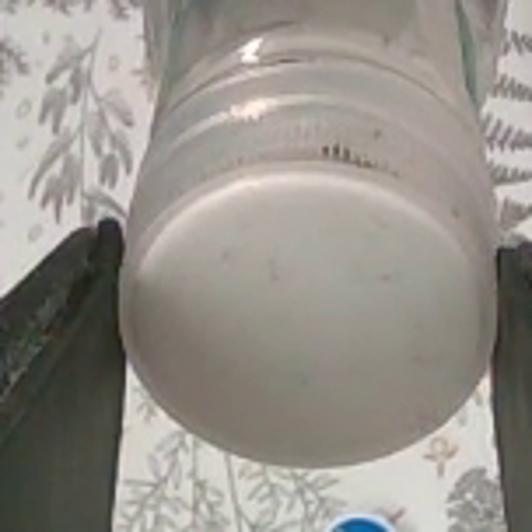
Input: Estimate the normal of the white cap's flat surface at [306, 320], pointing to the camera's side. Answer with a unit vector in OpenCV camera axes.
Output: x=-0.04, y=0.55, z=-0.83
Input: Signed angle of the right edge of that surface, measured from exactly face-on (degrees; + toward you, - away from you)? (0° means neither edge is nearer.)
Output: 1
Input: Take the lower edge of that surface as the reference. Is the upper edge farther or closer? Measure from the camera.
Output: closer
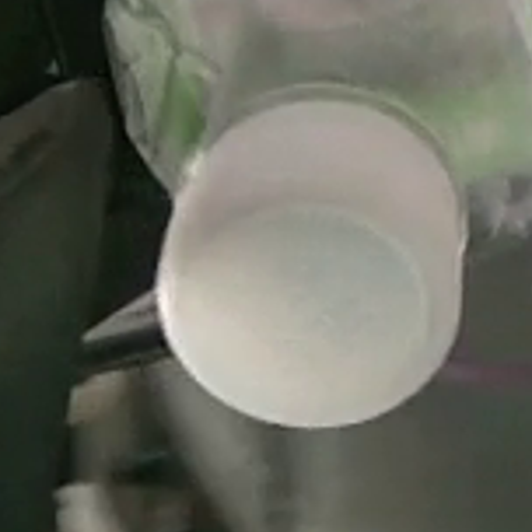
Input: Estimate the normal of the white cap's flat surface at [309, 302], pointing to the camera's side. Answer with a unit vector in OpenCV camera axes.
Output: x=-0.10, y=0.49, z=-0.86
